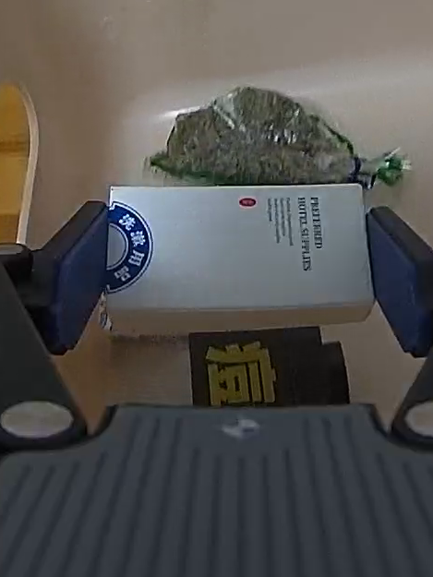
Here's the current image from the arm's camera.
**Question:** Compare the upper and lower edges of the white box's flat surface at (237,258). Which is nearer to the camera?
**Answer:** the lower edge

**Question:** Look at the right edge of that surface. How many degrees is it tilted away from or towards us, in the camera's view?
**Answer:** towards us by 1°

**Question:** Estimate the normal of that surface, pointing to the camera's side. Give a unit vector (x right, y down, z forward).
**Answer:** x=-0.04, y=-0.24, z=-0.97

